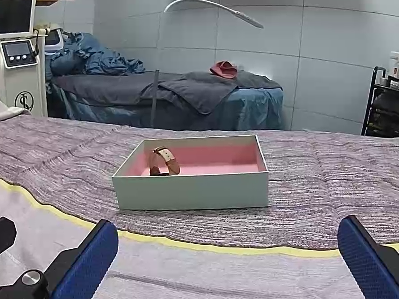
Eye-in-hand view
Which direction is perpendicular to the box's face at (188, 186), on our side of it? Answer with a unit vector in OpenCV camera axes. (-0.09, 0.34, -0.94)
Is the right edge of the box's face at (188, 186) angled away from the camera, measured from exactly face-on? No
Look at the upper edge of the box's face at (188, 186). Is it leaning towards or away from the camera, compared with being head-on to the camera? Towards
